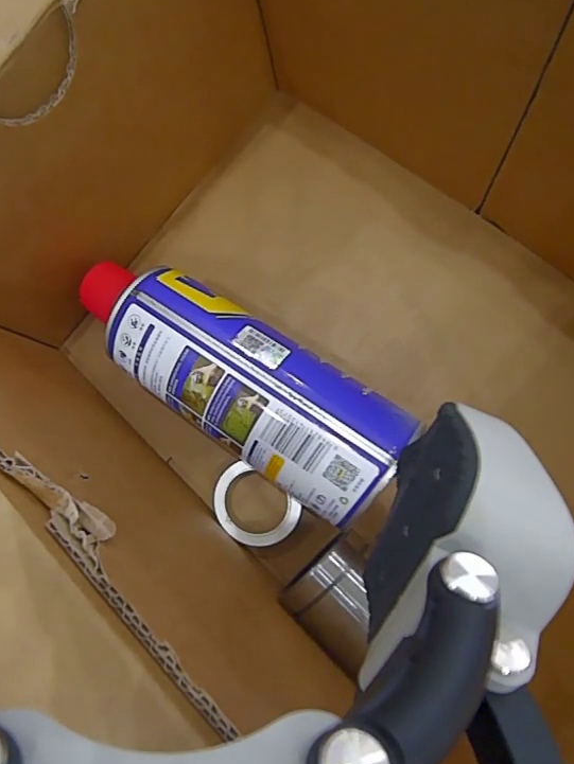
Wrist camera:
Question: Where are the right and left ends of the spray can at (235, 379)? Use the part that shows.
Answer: (383, 489) and (87, 273)

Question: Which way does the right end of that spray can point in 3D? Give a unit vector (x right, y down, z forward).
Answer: (0.80, 0.57, -0.19)

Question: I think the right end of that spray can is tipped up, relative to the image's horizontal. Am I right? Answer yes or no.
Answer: no

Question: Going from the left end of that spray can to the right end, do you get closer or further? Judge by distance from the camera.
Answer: closer

